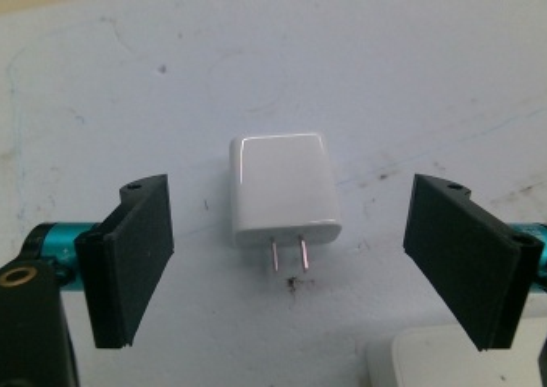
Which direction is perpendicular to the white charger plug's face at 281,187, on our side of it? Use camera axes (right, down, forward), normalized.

(0.03, -0.46, -0.89)

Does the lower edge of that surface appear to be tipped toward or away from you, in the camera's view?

toward me

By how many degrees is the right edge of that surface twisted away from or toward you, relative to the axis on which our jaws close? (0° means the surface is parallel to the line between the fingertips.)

1° toward me

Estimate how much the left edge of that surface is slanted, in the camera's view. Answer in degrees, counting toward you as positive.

3

